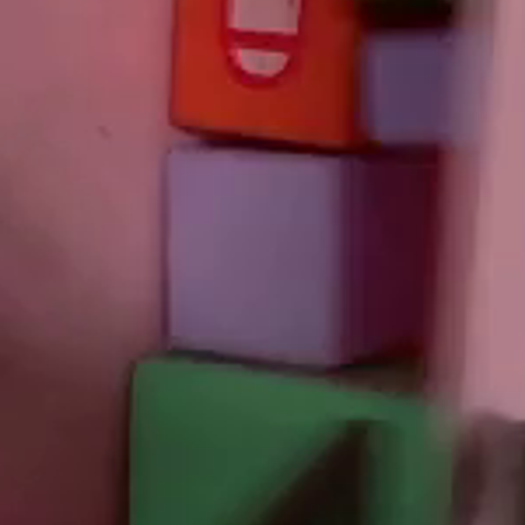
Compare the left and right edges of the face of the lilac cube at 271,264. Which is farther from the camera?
left
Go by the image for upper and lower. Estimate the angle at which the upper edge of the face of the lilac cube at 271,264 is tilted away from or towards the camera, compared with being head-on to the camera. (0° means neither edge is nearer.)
towards by 4°
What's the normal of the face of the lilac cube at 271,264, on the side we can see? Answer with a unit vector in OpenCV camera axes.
(-0.60, 0.06, -0.80)
